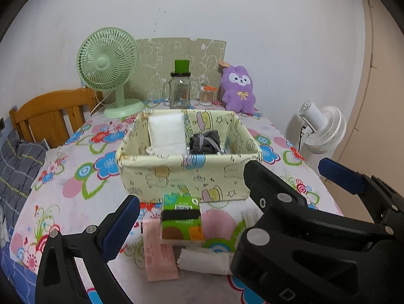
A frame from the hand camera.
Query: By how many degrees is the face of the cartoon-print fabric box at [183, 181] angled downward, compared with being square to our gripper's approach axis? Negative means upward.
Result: 23
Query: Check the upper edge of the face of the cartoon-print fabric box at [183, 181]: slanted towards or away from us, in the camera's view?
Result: towards
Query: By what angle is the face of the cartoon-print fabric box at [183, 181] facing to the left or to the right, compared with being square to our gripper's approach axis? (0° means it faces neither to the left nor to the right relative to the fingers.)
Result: right by 9°
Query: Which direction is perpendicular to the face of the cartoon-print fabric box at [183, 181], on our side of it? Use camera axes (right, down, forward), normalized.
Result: (0.13, 0.62, -0.78)
